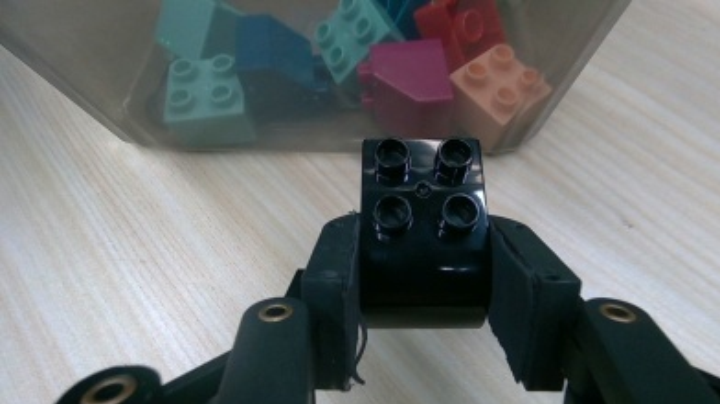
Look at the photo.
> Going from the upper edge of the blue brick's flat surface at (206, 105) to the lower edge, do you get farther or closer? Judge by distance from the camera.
farther
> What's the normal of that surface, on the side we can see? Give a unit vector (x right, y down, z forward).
(-0.03, 0.91, -0.42)
